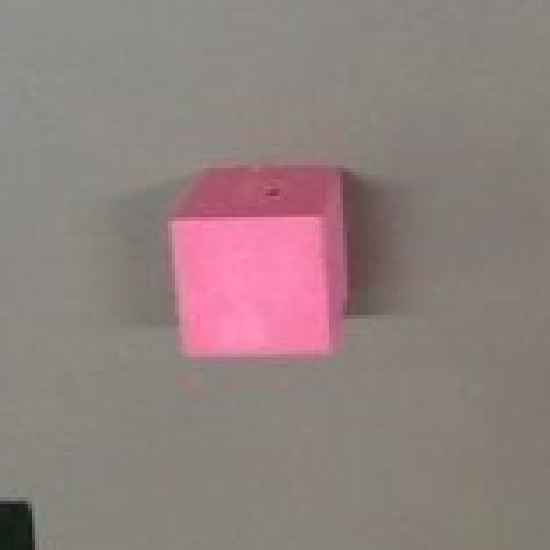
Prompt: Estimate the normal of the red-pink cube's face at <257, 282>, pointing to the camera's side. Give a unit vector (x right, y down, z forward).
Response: [-0.16, 0.37, -0.92]

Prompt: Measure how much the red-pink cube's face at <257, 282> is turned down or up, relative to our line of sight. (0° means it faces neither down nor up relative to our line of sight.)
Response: 22° down

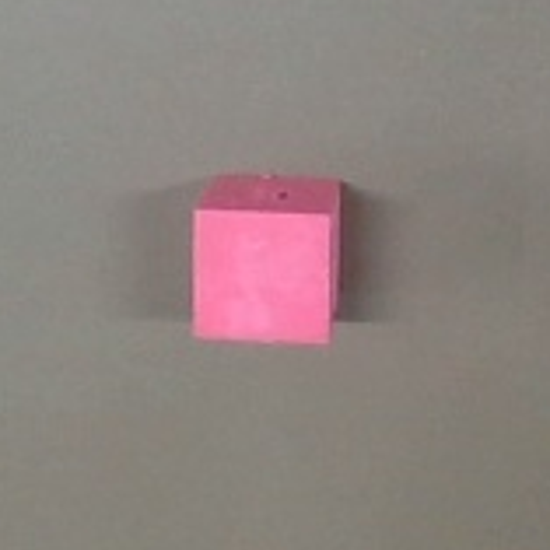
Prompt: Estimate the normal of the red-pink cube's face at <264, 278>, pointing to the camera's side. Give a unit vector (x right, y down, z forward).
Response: [-0.10, 0.29, -0.95]

